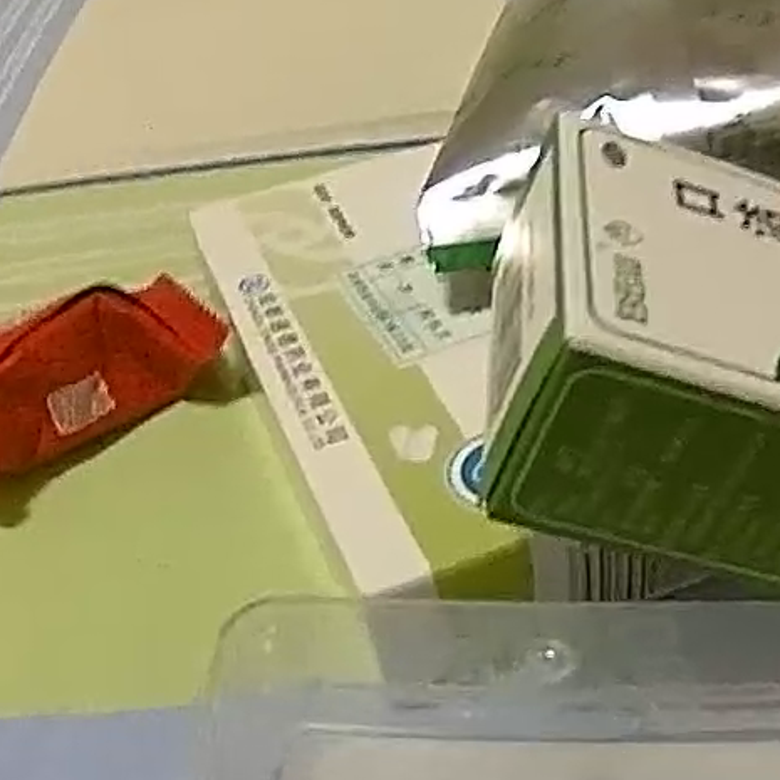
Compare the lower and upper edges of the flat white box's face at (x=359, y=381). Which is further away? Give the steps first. Normal (right, down, forward): [-0.14, -0.76, -0.63]
Result: Upper
